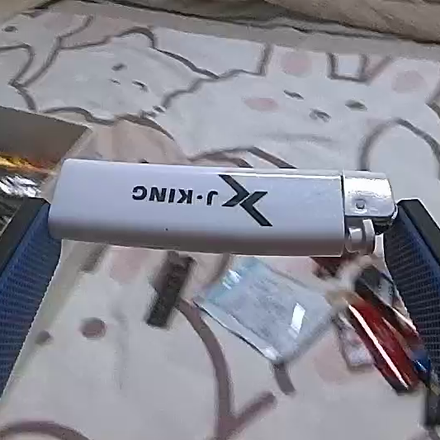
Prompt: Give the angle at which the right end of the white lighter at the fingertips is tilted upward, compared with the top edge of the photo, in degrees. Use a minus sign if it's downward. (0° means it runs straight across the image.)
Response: -3

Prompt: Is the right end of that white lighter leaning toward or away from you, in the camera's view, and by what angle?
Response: Toward by 7°

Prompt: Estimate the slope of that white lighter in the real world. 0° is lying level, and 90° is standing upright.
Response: 1°

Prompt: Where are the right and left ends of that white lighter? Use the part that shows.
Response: 396,217 and 48,196

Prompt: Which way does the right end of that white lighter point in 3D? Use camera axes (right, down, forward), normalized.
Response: [0.99, 0.06, -0.11]

